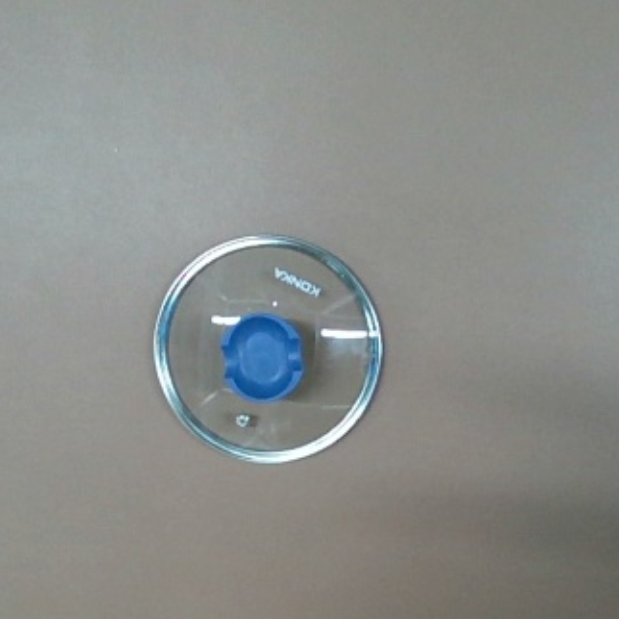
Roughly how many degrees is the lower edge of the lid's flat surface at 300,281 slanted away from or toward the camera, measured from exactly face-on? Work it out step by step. Normal (right, down, forward): [-0.04, 0.05, -1.00]
Result: Away from the camera by 1 degree
